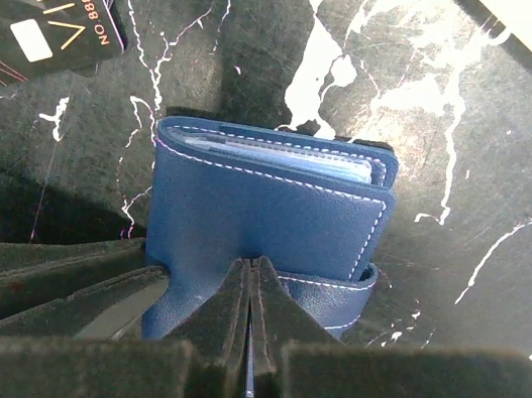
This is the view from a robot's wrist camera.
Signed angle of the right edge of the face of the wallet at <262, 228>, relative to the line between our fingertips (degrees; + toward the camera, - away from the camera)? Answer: 13
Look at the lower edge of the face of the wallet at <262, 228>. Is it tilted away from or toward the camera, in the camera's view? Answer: away from the camera
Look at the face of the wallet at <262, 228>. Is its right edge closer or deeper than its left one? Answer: closer
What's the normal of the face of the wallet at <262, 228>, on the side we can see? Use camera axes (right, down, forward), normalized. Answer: x=-0.19, y=0.47, z=-0.86
